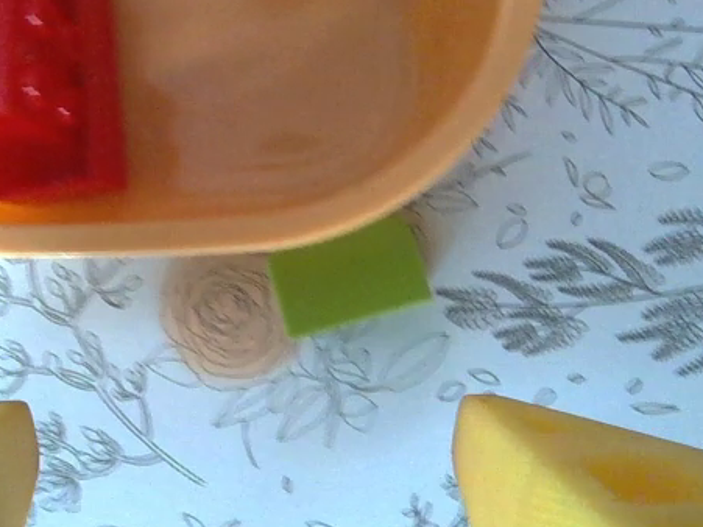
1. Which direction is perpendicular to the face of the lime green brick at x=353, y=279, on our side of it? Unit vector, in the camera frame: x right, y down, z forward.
[-0.03, -0.05, -1.00]
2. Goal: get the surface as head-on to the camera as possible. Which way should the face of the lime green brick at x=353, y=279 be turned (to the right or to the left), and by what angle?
turn it 1 degree to the right
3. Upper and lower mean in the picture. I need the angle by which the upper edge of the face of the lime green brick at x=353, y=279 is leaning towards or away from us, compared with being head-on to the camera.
2 degrees away from us
